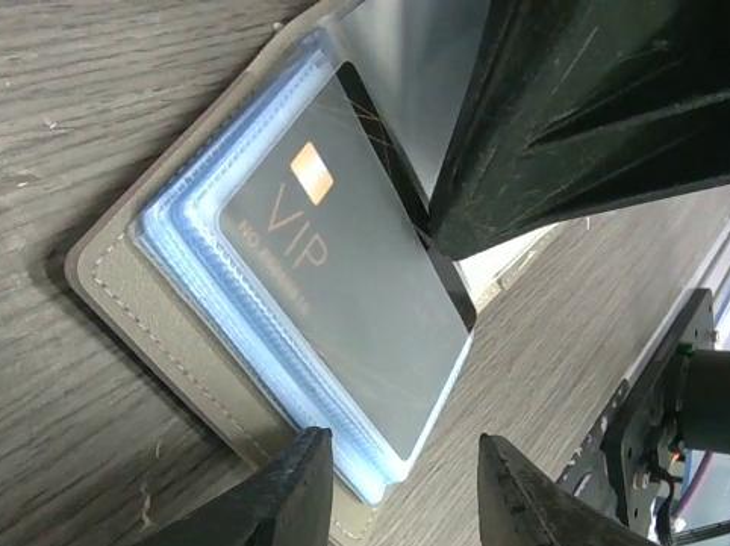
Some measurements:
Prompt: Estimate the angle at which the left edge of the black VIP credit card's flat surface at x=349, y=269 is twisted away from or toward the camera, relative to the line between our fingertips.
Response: 54° toward the camera

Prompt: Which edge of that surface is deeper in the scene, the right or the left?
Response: the right edge

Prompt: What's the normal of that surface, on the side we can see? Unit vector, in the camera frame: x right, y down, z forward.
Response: x=0.76, y=-0.02, z=-0.65

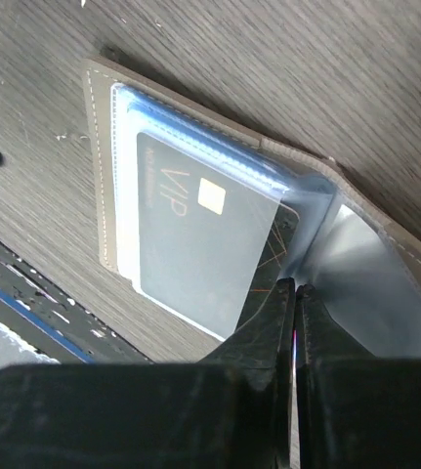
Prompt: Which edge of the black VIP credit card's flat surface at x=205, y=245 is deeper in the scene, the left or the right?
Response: the left edge

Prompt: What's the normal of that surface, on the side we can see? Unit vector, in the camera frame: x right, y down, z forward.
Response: x=-0.52, y=0.60, z=-0.61

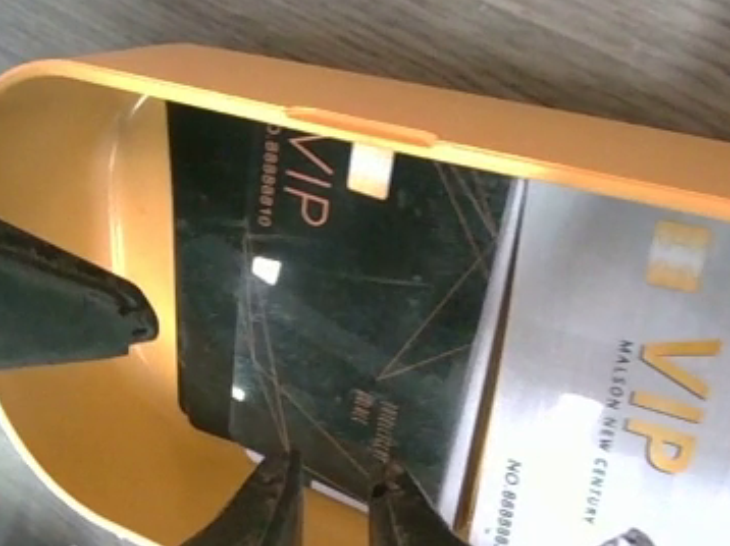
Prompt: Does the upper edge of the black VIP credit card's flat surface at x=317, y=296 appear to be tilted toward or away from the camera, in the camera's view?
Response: toward the camera

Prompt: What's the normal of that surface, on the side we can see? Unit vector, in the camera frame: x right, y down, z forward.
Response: x=-0.49, y=0.32, z=-0.81

